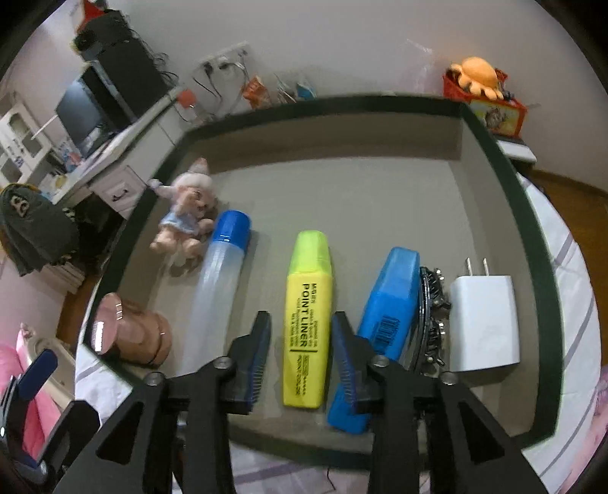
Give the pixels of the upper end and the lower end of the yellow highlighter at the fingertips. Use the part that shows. column 313, row 230 and column 301, row 407
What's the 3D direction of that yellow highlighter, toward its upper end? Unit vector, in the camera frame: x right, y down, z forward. x=0.07, y=-0.91, z=0.41
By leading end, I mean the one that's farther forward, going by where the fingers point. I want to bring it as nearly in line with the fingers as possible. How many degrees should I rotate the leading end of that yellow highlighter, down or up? Turn it 55 degrees down
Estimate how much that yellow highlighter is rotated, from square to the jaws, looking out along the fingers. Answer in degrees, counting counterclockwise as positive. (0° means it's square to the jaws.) -5
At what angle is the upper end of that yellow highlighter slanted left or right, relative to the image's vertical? 4 degrees right
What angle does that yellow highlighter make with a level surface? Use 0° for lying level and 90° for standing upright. 6 degrees
